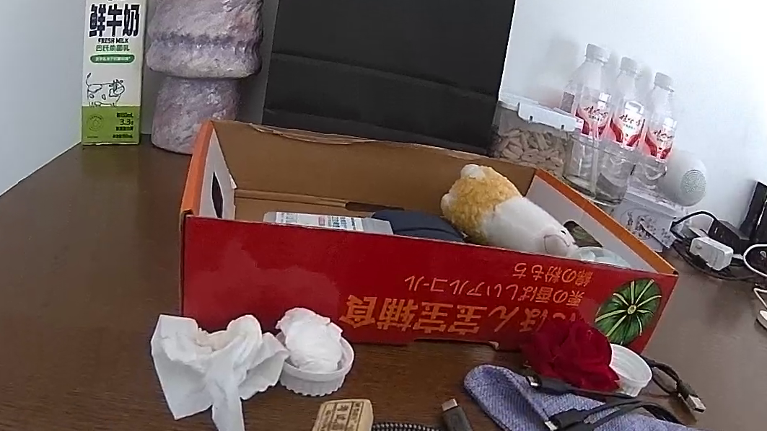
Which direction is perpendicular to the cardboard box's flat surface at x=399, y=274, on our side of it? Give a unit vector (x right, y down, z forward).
x=0.23, y=0.42, z=-0.88
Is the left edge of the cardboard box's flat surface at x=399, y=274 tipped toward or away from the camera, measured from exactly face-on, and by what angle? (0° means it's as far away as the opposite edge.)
17 degrees toward the camera
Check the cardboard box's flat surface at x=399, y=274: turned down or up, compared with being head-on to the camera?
Down
